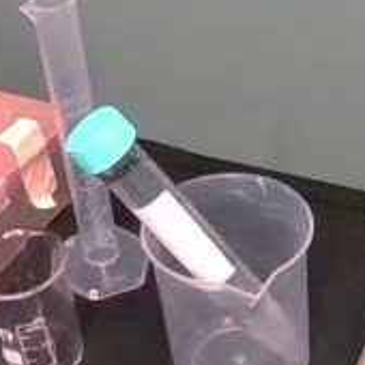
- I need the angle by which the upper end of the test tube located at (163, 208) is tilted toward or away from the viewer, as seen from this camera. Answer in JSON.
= {"direction": "toward", "degrees": 25}
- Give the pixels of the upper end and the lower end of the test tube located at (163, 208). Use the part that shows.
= (80, 121) and (250, 300)
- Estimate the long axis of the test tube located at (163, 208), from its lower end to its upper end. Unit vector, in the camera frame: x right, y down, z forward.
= x=-0.62, y=-0.67, z=-0.40
